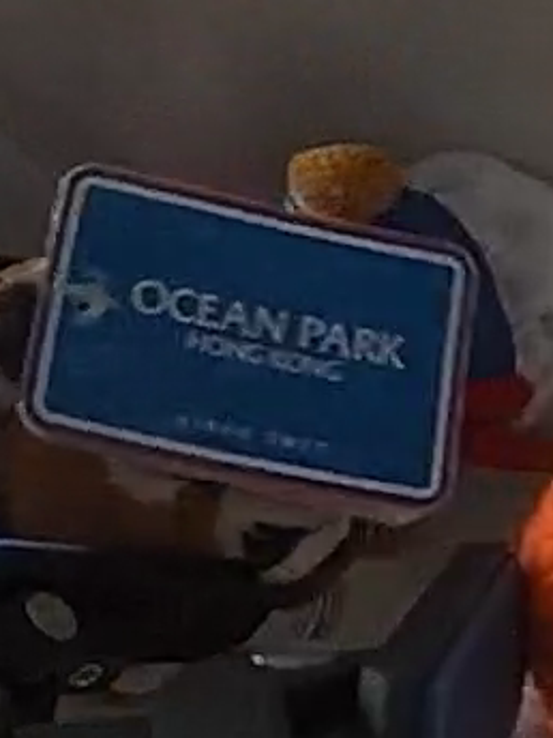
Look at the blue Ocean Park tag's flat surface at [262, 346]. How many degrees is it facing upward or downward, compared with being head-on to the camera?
14 degrees up
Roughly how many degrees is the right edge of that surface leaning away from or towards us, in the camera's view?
9 degrees away
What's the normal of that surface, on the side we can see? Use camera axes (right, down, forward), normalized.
x=0.15, y=-0.22, z=-0.96
